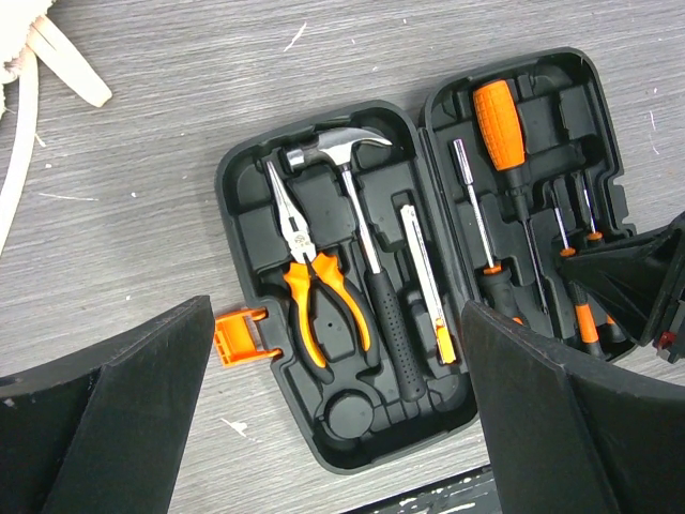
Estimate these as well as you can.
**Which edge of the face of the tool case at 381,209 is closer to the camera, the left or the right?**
left

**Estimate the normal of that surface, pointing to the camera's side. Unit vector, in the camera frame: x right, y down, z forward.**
x=0.20, y=0.13, z=-0.97

